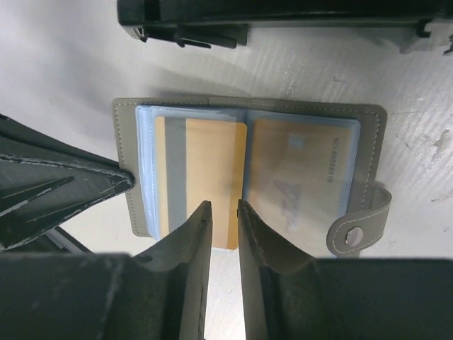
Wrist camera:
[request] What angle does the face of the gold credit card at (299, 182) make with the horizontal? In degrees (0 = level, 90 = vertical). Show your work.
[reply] Normal (right, down, forward): (-0.33, 0.32, -0.89)
Up: (-0.43, 0.27, -0.86)
Result: 7 degrees
